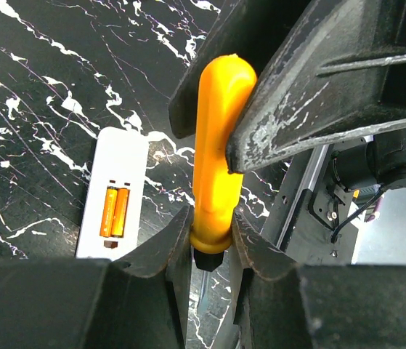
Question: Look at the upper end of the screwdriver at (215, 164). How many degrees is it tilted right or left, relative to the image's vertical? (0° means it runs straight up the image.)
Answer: Right by 3°.

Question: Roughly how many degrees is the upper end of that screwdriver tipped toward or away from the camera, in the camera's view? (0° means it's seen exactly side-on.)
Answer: Toward the camera by 40°.

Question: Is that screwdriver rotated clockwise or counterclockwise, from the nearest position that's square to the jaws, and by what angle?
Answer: Clockwise by 1°.

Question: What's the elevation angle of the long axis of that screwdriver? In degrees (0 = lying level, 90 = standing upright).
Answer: 45°.

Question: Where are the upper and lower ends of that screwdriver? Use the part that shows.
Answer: (220, 53) and (210, 271)

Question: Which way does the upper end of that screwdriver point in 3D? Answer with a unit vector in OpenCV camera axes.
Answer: (0.01, -0.80, -0.59)

